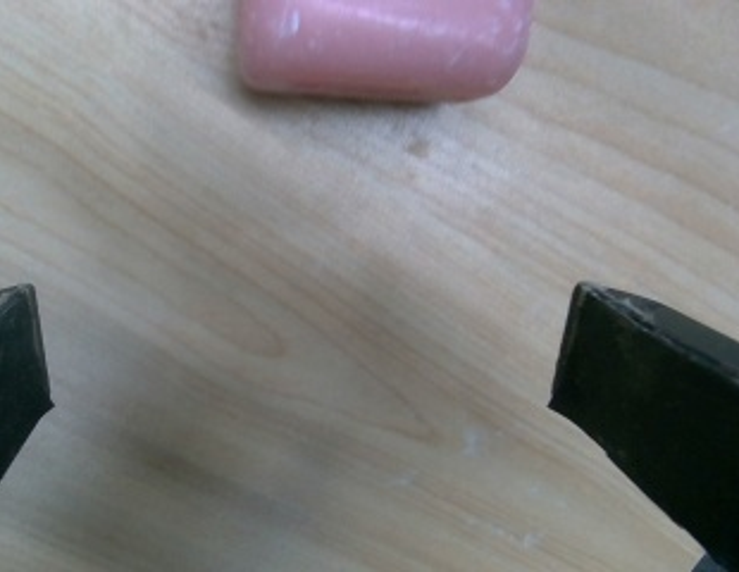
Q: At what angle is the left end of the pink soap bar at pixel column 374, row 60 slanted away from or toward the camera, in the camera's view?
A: Toward by 13 deg.
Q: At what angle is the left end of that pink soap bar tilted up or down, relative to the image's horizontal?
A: Up by 1 deg.
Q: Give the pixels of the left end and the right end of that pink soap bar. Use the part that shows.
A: column 235, row 58 and column 524, row 62
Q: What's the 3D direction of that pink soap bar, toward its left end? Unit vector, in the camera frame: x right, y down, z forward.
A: [-0.98, 0.00, -0.22]
